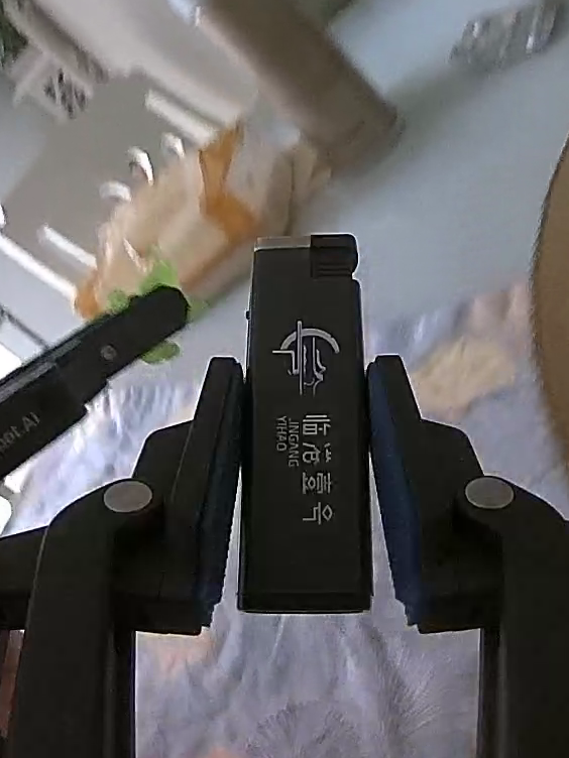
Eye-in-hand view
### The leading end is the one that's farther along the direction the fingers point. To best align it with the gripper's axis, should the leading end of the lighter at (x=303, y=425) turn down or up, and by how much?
Turn it 32° down.

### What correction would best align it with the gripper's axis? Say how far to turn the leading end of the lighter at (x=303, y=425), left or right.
Turn it 1° right.

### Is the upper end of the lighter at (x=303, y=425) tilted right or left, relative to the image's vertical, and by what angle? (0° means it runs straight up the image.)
1° left.

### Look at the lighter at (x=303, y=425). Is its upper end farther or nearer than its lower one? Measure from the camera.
Farther.

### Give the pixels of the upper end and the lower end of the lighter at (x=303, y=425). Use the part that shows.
(x=300, y=234) and (x=306, y=614)

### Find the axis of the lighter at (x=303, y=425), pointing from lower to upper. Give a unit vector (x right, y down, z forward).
x=0.00, y=-0.88, z=0.48

